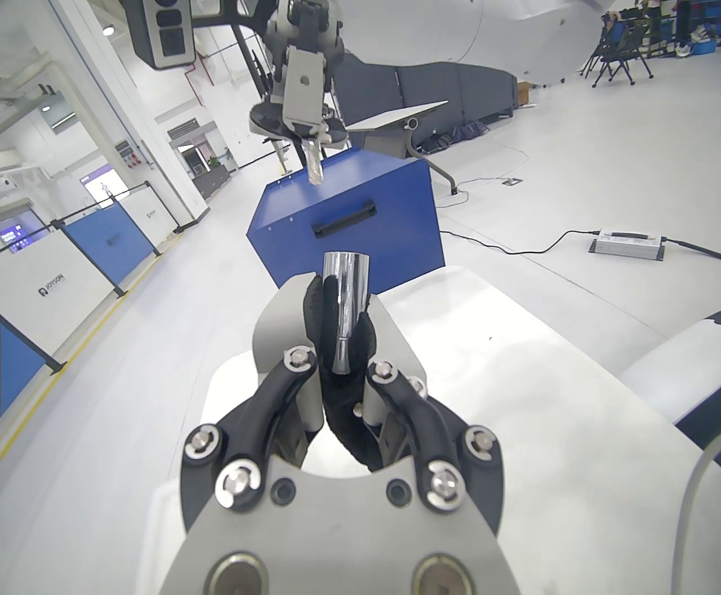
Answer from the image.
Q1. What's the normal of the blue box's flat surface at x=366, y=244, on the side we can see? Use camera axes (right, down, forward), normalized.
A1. x=0.19, y=0.46, z=-0.87

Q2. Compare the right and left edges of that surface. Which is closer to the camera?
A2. The left edge

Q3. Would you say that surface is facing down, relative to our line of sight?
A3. Yep

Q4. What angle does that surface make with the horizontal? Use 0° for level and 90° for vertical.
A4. 87°

